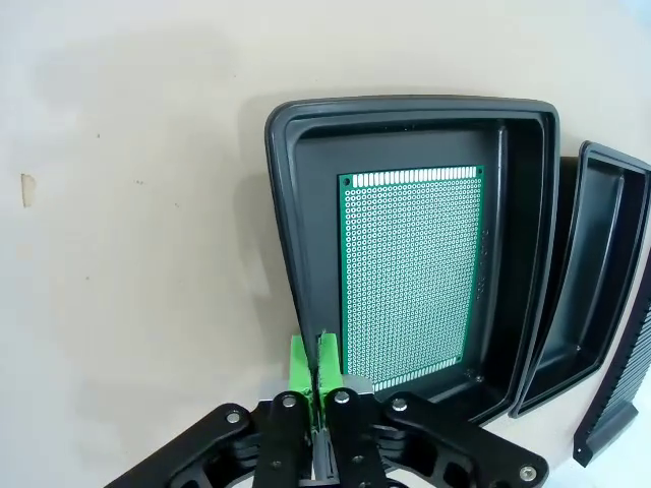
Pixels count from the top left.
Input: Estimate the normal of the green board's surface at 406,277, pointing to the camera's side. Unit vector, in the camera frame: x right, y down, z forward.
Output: x=0.34, y=0.30, z=-0.89
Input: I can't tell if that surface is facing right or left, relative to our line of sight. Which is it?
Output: right
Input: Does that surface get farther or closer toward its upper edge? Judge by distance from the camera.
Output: closer
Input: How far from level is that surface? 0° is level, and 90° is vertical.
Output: 1 degree
